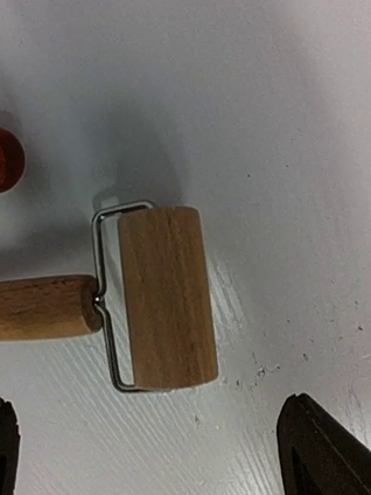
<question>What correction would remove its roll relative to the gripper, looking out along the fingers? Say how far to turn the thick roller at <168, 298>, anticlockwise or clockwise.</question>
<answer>turn it clockwise by 6°</answer>
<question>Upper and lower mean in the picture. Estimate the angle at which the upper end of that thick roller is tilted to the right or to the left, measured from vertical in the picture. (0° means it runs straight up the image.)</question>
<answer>to the left by 6°</answer>
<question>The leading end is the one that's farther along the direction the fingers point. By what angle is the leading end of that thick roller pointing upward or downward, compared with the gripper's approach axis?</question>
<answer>upward by 61°</answer>
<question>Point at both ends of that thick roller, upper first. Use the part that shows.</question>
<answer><159, 207> and <177, 388></answer>
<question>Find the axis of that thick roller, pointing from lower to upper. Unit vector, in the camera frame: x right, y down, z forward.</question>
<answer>(-0.10, -0.99, -0.04)</answer>
